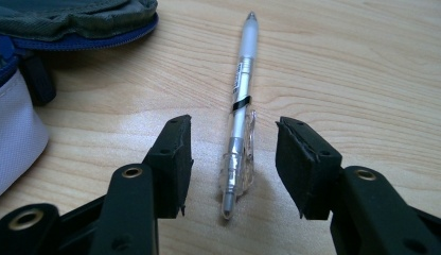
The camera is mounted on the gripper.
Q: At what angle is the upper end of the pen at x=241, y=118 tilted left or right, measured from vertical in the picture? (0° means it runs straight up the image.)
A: 5 degrees right
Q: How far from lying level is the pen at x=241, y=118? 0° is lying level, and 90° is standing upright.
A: 1 degree
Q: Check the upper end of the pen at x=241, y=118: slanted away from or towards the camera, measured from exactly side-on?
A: away
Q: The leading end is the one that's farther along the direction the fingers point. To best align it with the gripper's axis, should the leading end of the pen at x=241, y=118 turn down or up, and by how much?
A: turn it 43 degrees down
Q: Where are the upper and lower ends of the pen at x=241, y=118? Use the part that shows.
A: x=250, y=12 and x=232, y=220
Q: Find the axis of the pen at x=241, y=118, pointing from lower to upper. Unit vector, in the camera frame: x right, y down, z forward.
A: x=0.12, y=-0.86, z=0.49
